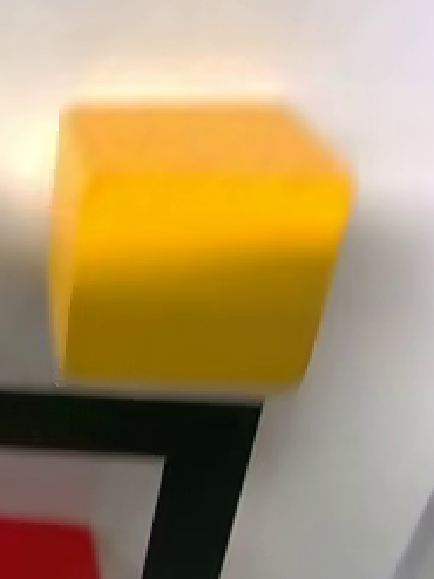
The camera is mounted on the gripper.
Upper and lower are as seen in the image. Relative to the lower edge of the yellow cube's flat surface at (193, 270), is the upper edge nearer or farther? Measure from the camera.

Nearer.

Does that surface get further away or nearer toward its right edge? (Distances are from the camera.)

Further away.

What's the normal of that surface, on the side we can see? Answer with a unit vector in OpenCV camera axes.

(0.23, 0.47, -0.85)

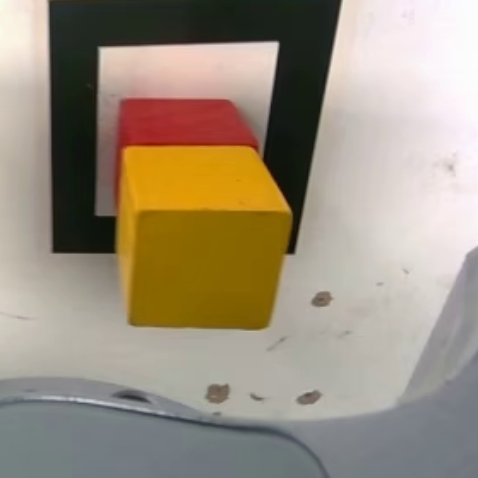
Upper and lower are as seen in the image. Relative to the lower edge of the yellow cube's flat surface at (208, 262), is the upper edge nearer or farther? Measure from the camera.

Nearer.

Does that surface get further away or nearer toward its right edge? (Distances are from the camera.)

Further away.

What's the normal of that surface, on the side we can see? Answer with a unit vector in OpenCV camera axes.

(0.23, 0.49, -0.84)

